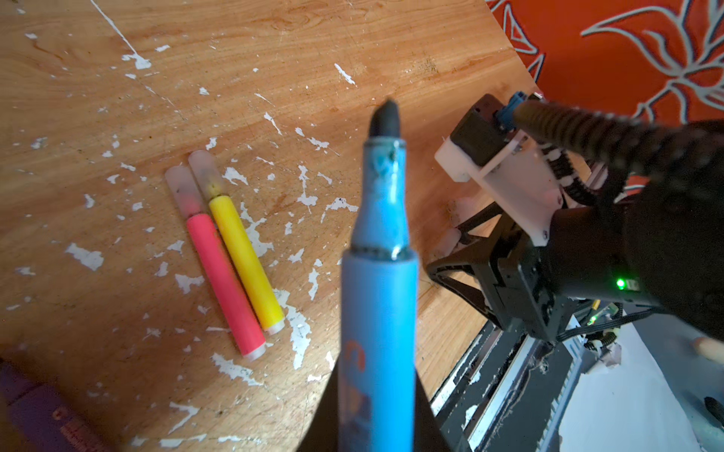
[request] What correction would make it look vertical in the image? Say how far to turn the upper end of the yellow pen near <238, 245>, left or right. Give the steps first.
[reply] Ends: upper <196, 151>; lower <277, 332>
Result: Turn it right by 24 degrees
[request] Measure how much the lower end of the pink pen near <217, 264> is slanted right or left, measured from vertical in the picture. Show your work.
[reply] Ends: lower <257, 358>; upper <174, 166>
Result: Right by 23 degrees
